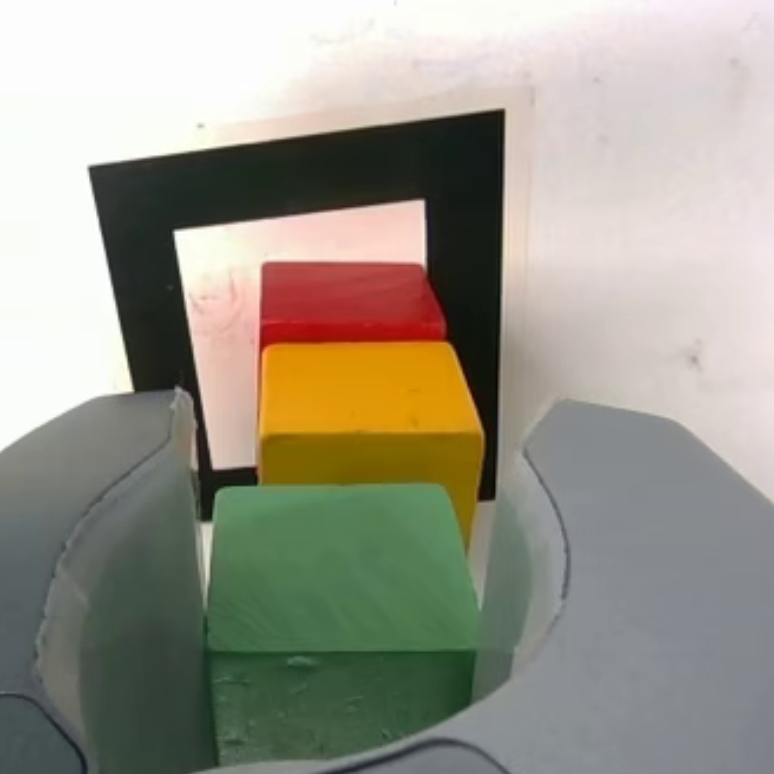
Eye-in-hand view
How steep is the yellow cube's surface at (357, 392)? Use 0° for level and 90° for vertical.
85°
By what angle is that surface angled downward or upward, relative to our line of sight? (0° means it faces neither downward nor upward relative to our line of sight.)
58° up
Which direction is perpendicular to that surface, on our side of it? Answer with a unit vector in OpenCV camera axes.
x=0.01, y=-0.85, z=-0.53
